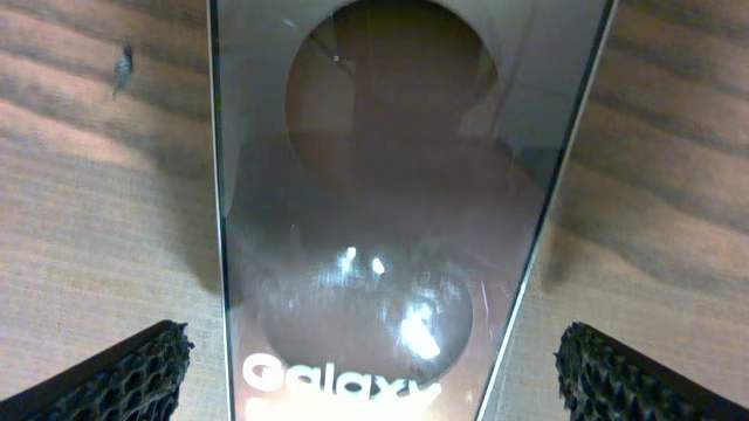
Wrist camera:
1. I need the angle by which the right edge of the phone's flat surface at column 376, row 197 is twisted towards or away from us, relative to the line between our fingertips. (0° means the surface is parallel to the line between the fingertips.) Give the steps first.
Normal (right, down, forward): (-0.03, 0.40, -0.92)
Line between the fingertips: (1.00, 0.01, -0.01)
Result: Towards us by 1°
